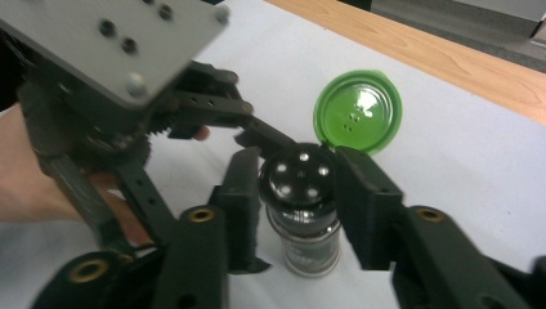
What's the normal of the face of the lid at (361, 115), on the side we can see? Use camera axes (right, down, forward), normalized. (-0.40, 0.11, -0.91)
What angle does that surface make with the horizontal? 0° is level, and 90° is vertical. 44°
